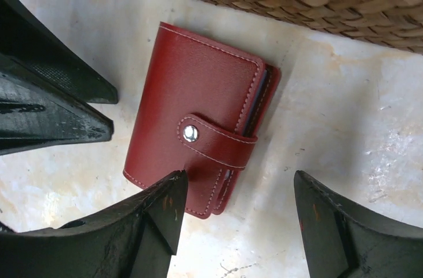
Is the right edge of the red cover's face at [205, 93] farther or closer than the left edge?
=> closer
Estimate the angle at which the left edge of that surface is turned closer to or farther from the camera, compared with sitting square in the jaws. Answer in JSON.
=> {"direction": "farther", "degrees": 17}
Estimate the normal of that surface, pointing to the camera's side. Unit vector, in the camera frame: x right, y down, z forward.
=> [-0.41, 0.19, -0.89]
